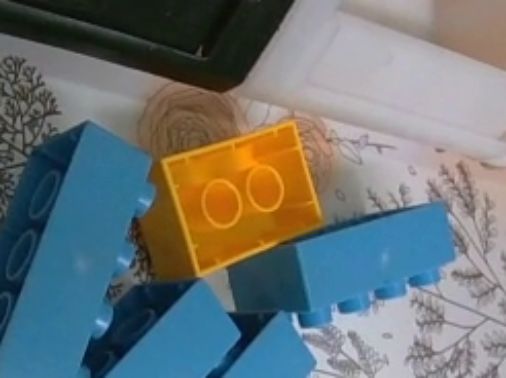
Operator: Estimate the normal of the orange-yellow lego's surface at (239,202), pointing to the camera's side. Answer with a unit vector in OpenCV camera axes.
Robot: (0.60, -0.23, -0.77)
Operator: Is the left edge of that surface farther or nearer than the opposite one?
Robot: nearer
